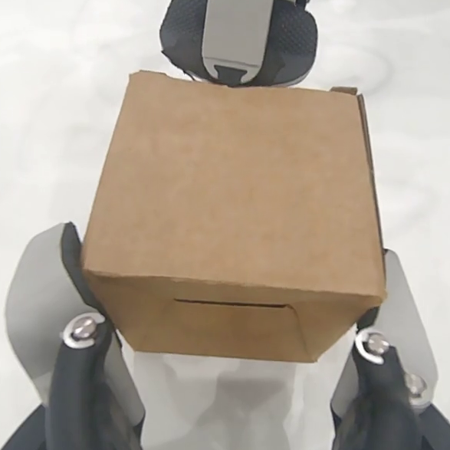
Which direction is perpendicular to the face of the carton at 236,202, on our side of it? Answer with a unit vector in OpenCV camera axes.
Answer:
[0.01, -0.59, -0.81]
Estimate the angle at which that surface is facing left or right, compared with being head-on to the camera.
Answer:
right by 2 deg
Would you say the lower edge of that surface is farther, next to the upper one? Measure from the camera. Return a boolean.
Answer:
false
